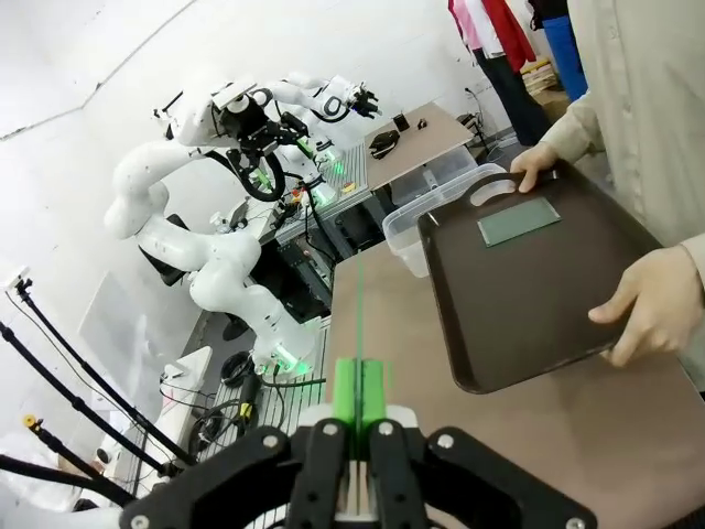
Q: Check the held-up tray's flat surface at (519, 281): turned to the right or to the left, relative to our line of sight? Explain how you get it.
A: Normal (right, down, forward): (-0.48, -0.73, -0.49)
Result: To the left
